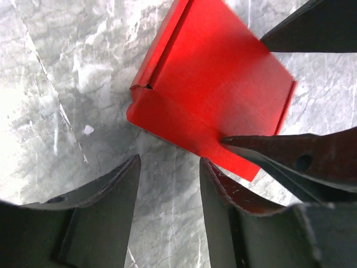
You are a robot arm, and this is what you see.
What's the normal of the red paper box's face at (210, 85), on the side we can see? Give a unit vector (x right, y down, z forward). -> x=0.48, y=0.12, z=-0.87
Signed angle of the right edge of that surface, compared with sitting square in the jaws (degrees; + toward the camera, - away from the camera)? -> -29
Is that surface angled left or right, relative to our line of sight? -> Right.
